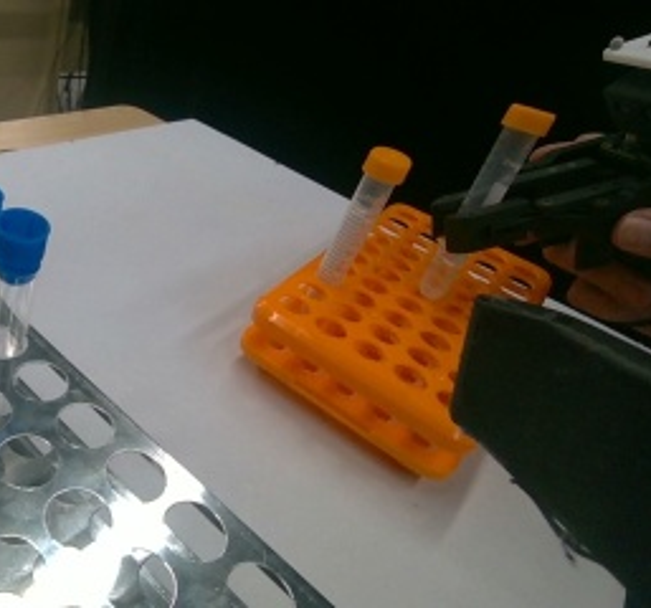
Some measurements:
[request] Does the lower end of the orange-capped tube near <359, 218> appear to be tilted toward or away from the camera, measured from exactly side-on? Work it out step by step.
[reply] Ends: lower <326, 282>; upper <394, 149>
Axis, upper to lower (right, down, forward): [-0.37, 0.74, 0.57]
Result: away
